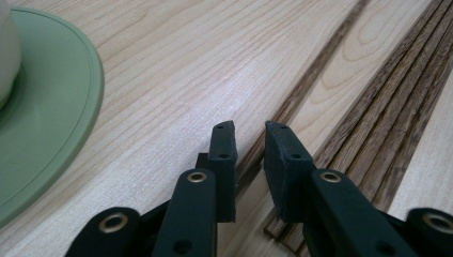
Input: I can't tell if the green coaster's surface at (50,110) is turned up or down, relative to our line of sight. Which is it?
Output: Up.
